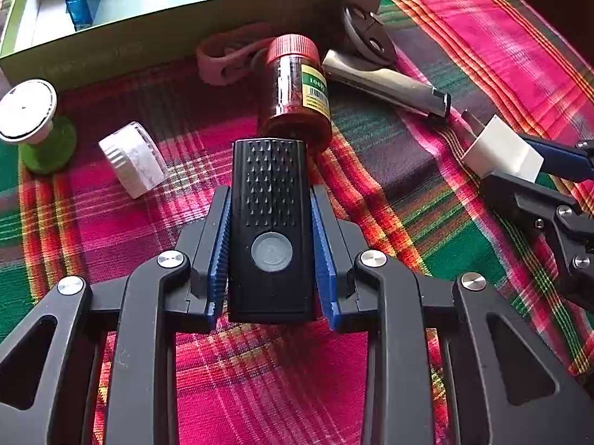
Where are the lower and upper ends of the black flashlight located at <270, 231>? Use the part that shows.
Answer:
<274, 324> and <265, 137>
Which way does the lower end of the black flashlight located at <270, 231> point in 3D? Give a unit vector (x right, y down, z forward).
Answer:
[0.08, 0.97, -0.23]
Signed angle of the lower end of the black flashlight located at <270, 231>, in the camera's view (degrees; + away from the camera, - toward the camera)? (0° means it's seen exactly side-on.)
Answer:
-13
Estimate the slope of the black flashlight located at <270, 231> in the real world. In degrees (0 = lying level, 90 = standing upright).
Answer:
6°
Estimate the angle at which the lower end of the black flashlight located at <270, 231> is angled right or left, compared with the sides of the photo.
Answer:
right by 3°
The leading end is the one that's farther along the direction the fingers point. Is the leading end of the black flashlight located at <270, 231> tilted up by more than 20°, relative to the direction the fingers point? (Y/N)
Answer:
Y
